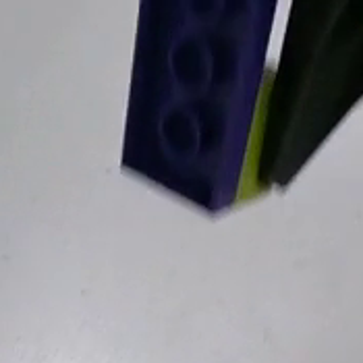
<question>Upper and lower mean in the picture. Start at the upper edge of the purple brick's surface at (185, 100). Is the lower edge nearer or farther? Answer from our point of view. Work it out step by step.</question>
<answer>Normal (right, down, forward): x=-0.59, y=0.19, z=-0.79
Result: farther</answer>
